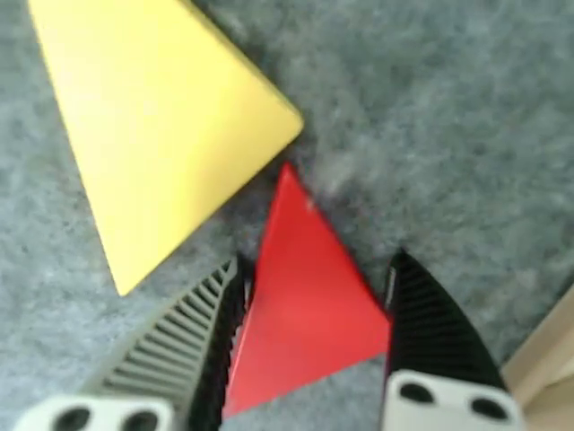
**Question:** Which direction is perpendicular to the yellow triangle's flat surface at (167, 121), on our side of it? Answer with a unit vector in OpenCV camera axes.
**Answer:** [0.00, 0.48, -0.88]

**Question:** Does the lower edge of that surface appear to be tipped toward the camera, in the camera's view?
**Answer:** no

